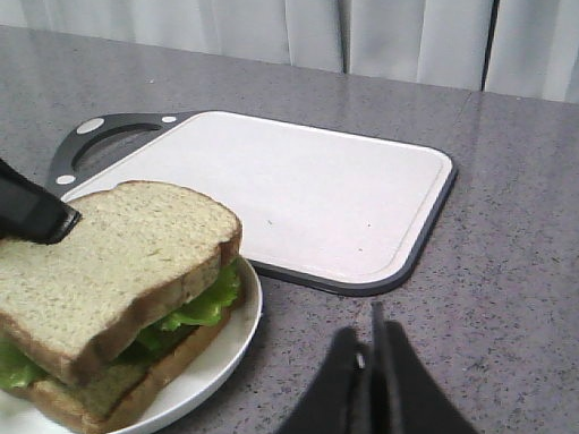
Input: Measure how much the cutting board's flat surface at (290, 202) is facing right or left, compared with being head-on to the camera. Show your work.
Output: Normal (right, down, forward): [-0.05, -0.84, -0.54]
Result: 5° left.
